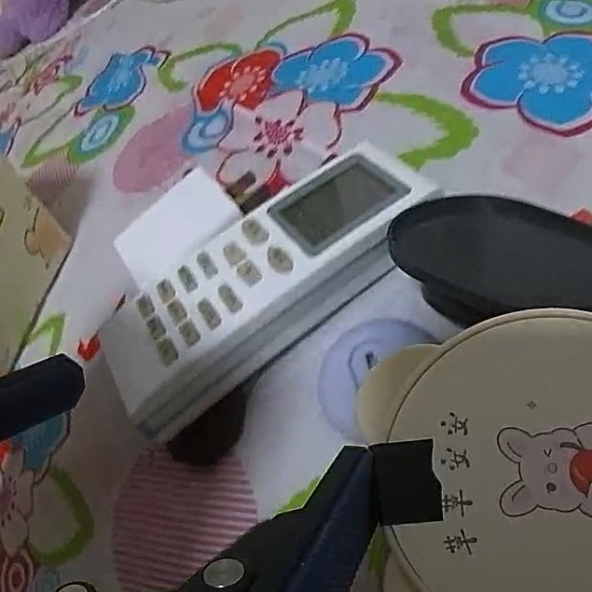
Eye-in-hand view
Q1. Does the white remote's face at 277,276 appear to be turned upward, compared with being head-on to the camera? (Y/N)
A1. Y

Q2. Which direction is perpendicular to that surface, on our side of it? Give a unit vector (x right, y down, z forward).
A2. (-0.34, -0.63, -0.70)

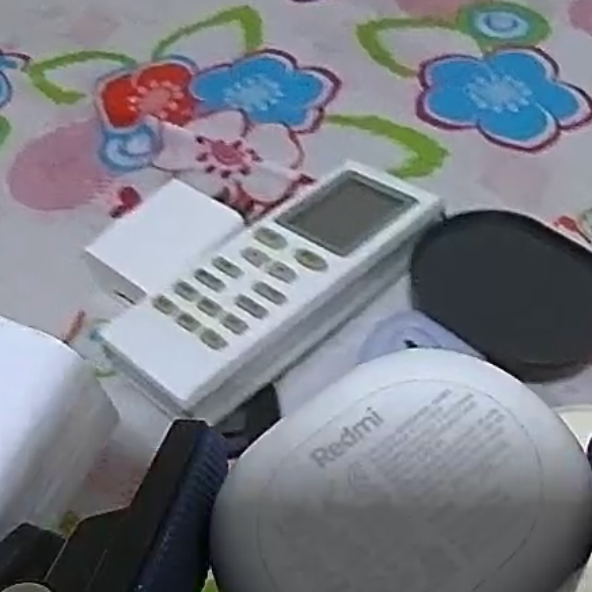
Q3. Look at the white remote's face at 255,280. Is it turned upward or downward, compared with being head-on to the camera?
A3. upward

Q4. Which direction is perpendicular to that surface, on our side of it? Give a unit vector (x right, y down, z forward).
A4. (-0.12, -0.74, -0.66)

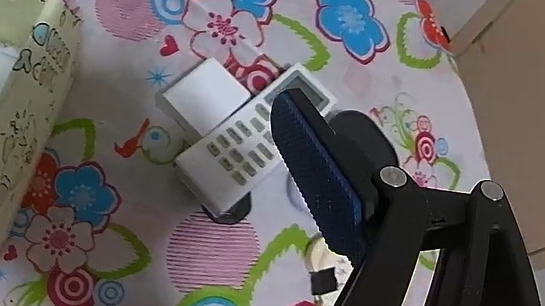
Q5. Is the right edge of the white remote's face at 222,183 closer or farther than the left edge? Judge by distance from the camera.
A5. farther

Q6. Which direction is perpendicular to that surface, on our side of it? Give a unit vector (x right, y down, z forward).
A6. (0.34, -0.37, -0.87)

